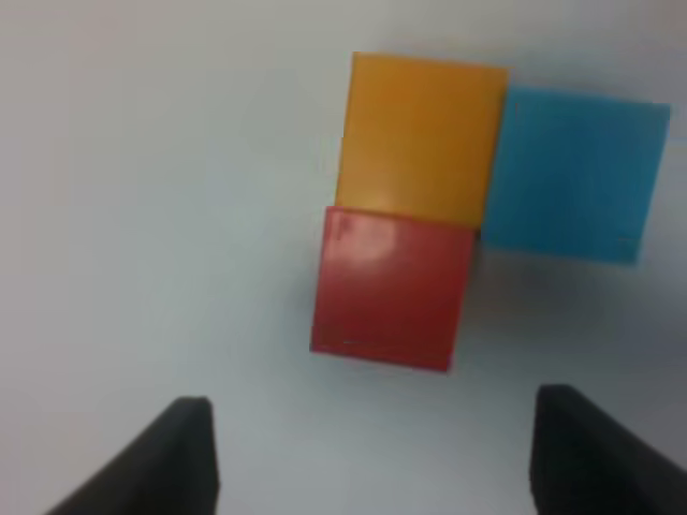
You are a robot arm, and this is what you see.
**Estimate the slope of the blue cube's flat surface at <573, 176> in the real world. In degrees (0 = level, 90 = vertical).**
2 deg.

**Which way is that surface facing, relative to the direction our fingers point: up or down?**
Up.

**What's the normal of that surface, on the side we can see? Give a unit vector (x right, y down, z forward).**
x=-0.10, y=0.13, z=-0.99

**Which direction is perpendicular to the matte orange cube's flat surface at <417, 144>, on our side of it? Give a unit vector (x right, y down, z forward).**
x=-0.13, y=0.11, z=-0.99

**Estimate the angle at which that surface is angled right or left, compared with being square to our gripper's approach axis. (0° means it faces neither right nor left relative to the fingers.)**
9 deg left.

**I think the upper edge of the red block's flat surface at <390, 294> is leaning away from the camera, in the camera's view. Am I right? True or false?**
False.

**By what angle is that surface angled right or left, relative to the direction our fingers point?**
9 deg left.

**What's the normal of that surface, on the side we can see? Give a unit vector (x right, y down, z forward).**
x=-0.12, y=0.12, z=-0.99

